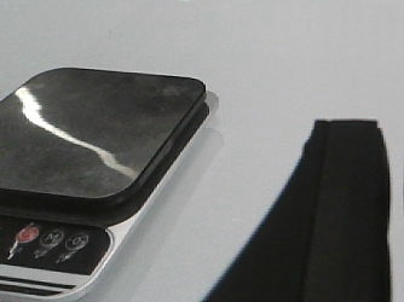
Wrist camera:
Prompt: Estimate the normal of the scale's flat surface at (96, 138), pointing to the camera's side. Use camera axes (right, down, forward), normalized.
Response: (-0.11, -0.81, -0.58)

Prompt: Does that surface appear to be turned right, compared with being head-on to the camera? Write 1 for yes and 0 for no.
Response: 0

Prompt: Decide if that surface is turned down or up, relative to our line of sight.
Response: up

